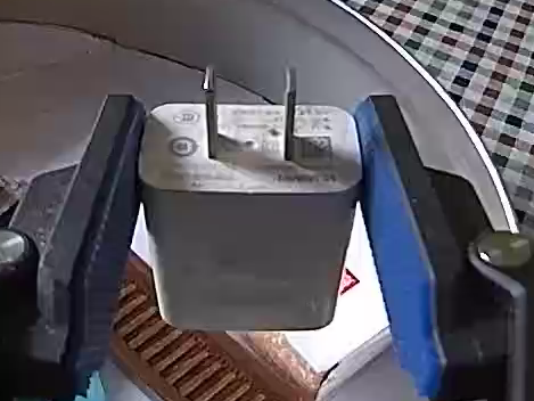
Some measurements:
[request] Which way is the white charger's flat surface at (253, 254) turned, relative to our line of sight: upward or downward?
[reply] down
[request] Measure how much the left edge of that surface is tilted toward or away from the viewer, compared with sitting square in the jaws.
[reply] away by 1°
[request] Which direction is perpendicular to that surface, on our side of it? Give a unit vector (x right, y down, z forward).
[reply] (0.01, 0.51, -0.86)
